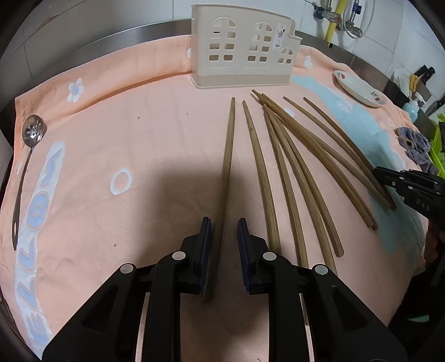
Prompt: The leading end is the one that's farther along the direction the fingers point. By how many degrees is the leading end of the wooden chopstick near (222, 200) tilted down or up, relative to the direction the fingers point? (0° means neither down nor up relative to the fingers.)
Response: 40° up

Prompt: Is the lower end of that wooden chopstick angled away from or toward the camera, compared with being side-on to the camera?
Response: toward the camera

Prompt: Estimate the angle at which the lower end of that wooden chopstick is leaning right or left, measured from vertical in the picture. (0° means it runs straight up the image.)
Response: 7° left

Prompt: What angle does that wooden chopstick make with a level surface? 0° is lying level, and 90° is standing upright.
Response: 0°

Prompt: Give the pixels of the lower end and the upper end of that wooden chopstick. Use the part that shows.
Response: (208, 301) and (235, 97)

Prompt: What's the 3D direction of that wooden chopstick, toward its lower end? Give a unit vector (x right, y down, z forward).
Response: [-0.11, 0.82, -0.55]

